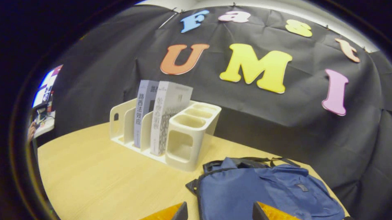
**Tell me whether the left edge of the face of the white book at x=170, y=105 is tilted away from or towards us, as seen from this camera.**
towards

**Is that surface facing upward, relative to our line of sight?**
nope

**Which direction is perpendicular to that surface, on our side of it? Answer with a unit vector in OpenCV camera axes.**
x=0.92, y=0.22, z=-0.34

